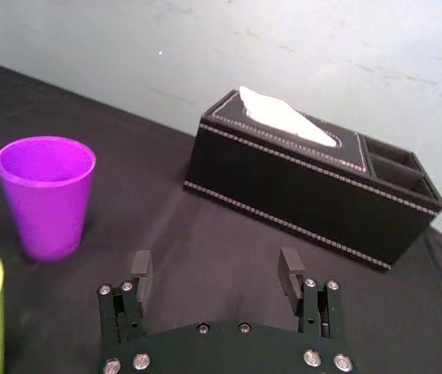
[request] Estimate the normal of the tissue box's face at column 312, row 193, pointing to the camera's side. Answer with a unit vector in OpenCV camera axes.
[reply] (-0.30, 0.48, -0.83)
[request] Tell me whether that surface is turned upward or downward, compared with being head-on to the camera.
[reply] Down
